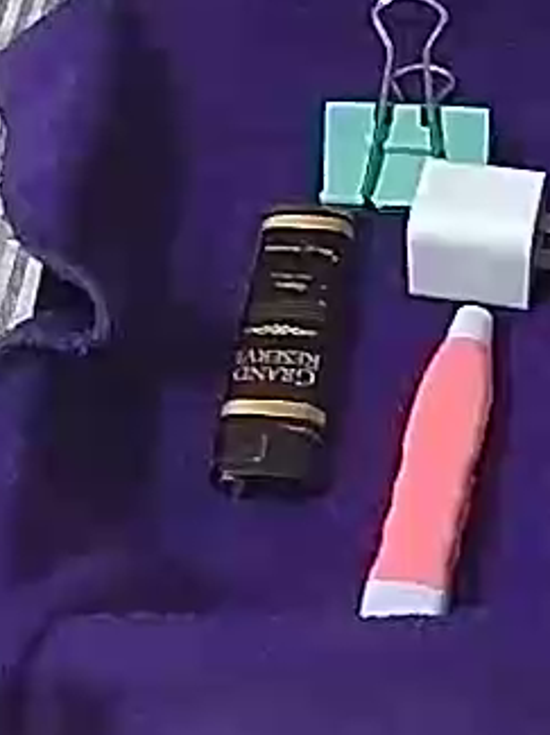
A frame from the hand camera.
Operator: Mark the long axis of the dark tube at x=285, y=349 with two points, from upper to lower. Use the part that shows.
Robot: x=314, y=201 and x=258, y=497
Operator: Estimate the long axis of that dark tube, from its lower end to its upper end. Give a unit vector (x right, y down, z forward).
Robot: (0.15, -0.80, 0.59)
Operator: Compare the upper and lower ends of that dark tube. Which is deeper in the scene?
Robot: Upper
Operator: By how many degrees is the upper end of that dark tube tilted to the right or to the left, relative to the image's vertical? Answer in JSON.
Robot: {"direction": "right", "degrees": 11}
